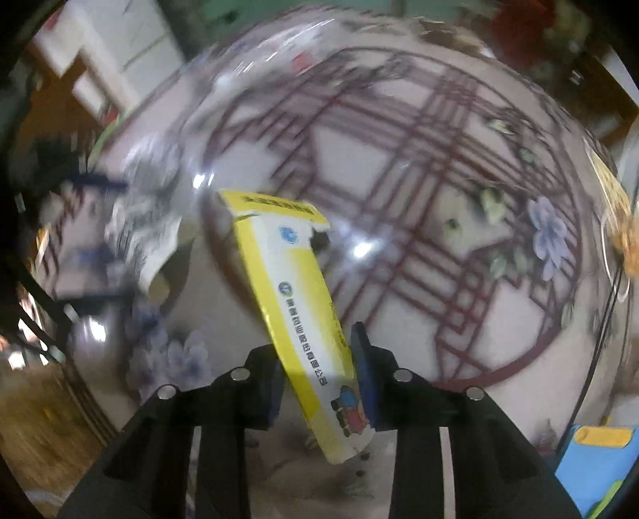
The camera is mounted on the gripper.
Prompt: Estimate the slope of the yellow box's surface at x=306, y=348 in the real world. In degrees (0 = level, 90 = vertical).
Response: 33 deg

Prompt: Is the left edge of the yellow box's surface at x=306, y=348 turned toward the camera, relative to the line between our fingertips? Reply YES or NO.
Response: YES

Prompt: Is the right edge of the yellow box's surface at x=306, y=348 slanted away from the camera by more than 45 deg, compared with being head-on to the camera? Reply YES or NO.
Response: NO

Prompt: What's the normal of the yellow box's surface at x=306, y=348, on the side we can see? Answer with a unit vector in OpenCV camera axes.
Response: x=0.50, y=-0.28, z=-0.82

